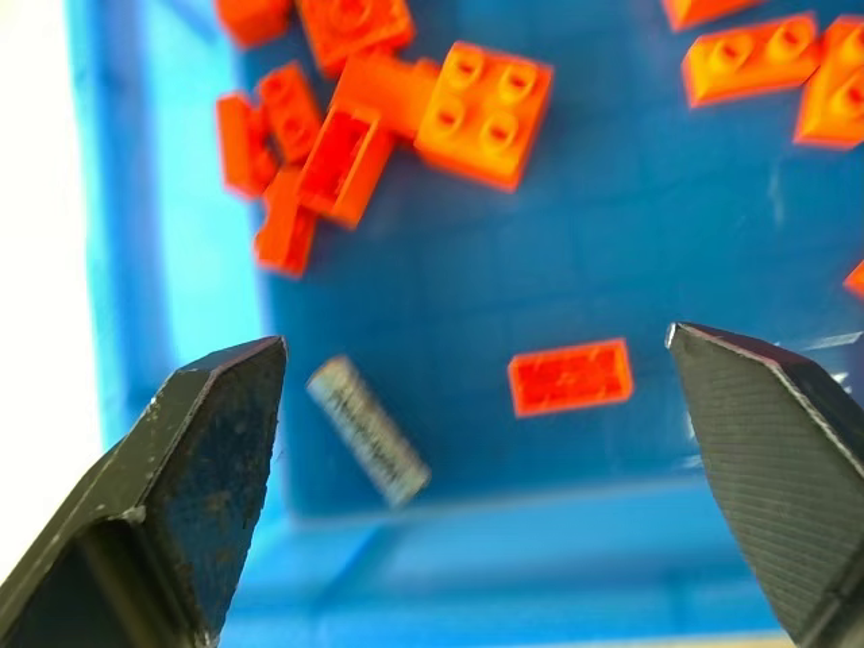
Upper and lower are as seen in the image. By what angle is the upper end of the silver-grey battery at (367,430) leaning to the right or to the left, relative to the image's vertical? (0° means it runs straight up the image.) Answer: left by 37 degrees
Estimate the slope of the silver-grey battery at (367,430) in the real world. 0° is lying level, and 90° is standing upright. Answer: 2 degrees
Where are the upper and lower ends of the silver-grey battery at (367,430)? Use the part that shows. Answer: (320,367) and (416,494)
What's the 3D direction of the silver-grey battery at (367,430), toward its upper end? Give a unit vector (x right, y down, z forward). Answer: x=-0.62, y=-0.77, z=0.16
